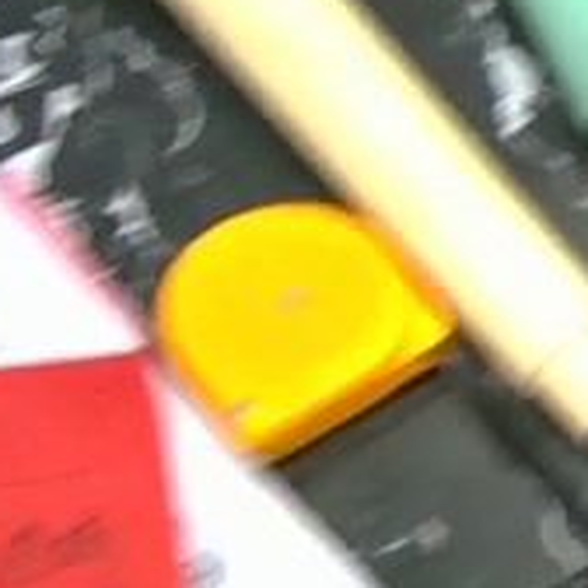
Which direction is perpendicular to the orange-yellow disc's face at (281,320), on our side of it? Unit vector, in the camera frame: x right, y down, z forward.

(-0.23, -0.29, -0.93)

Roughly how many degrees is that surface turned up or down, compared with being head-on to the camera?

17° up

